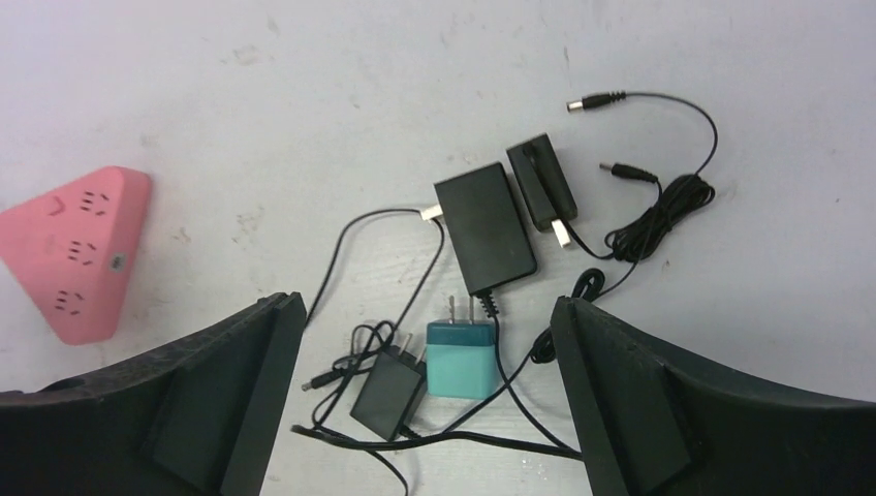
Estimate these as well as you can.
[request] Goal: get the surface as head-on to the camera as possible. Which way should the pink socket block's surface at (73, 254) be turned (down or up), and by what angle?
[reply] Turn it down by 2 degrees.
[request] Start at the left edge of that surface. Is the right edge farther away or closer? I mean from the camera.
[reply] Closer.
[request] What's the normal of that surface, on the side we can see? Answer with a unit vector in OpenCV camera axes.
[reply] [-0.10, -0.04, -0.99]
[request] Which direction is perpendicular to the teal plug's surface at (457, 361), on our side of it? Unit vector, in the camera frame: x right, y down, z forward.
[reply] [-0.28, -0.07, -0.96]
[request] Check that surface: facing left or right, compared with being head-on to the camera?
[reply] Left.
